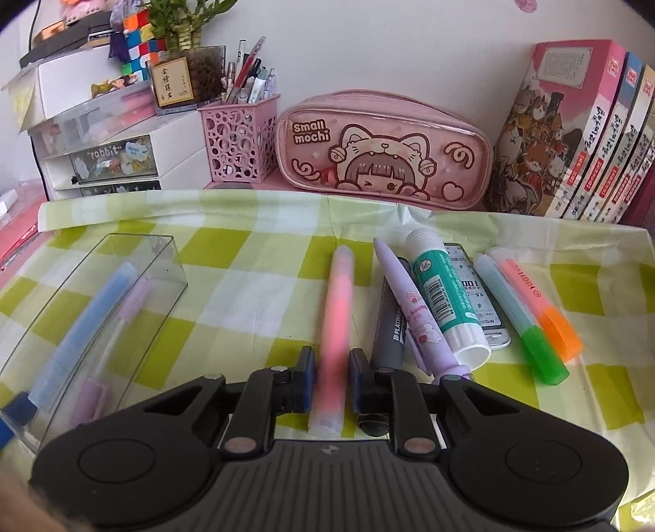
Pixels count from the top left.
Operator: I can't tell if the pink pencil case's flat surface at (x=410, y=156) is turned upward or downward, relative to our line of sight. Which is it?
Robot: Down.
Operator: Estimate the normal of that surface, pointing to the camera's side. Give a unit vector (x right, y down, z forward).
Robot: x=-0.11, y=0.59, z=-0.80
